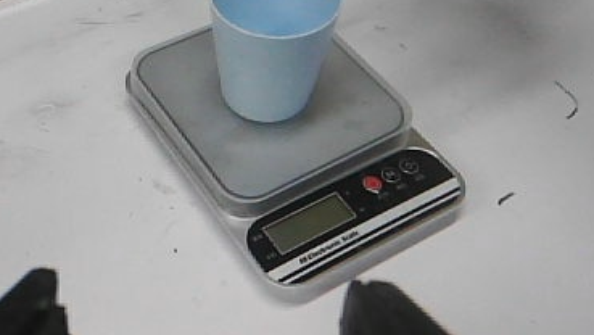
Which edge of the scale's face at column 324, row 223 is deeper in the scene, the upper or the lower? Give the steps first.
Normal (right, down, forward): [0.17, -0.55, -0.81]
Result: Upper

